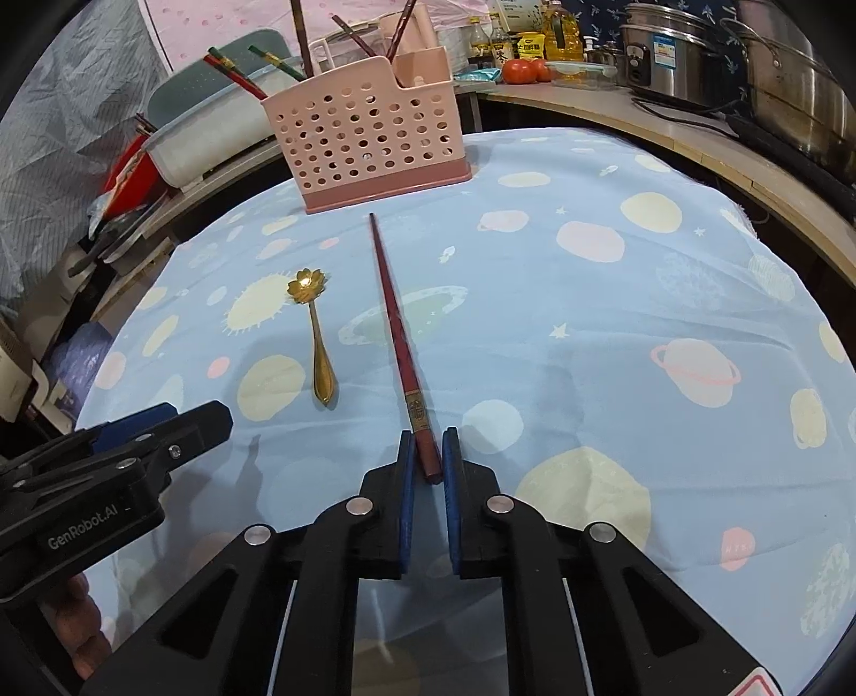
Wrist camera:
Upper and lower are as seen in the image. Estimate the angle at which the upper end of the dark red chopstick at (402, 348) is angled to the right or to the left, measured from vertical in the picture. 14 deg to the left
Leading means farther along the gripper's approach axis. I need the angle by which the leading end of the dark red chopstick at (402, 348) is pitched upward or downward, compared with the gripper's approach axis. 33 deg upward
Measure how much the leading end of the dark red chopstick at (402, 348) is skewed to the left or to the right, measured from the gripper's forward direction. 15 deg to the left
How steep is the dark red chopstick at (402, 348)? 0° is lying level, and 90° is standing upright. 1 deg
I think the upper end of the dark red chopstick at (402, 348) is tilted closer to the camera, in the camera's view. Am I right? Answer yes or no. no
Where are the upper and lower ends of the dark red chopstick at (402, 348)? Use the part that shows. (371, 213) and (436, 483)
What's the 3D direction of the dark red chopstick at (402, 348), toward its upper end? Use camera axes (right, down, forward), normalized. [-0.22, -0.69, 0.69]
